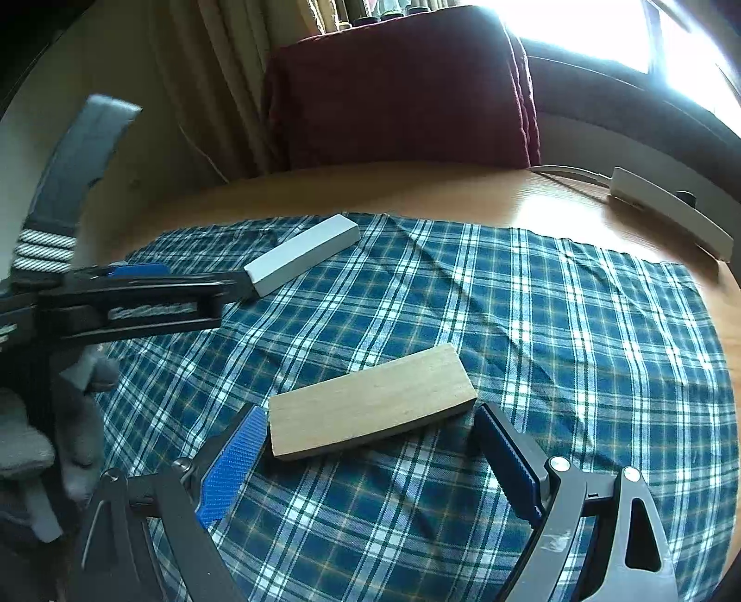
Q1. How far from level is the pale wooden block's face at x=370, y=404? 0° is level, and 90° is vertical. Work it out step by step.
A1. Normal (right, down, forward): [-0.17, -0.65, -0.74]
Up: [-0.19, -0.69, -0.70]
Result: 3°

